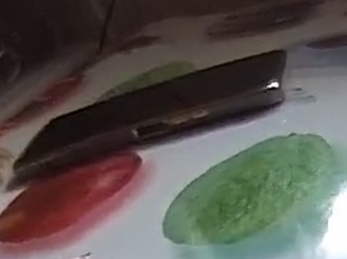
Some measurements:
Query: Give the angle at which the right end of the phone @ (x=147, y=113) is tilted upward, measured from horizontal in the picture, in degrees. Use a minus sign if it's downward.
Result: 18
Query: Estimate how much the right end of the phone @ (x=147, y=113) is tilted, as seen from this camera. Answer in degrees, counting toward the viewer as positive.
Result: 15
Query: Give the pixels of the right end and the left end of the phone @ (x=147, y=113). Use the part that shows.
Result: (x=290, y=72) and (x=7, y=165)
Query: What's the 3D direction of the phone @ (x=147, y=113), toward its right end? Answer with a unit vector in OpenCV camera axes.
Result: (0.94, -0.28, -0.22)
